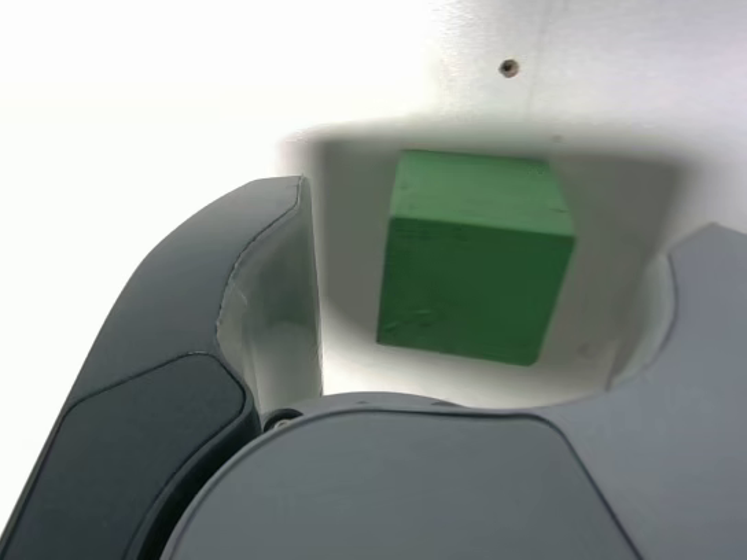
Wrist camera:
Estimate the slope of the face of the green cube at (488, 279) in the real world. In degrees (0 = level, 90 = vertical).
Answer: 3 degrees
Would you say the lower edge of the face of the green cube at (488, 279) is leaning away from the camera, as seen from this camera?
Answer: Yes
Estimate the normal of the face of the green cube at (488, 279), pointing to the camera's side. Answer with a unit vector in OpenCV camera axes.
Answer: x=-0.08, y=0.53, z=-0.84
